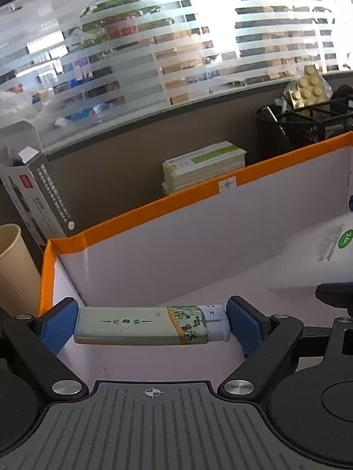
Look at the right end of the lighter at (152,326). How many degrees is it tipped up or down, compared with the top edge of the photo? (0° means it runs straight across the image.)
2 degrees up
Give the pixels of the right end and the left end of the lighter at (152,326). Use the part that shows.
(230,321) and (73,326)
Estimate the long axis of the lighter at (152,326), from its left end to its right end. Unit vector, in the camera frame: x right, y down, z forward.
(1.00, -0.04, 0.08)
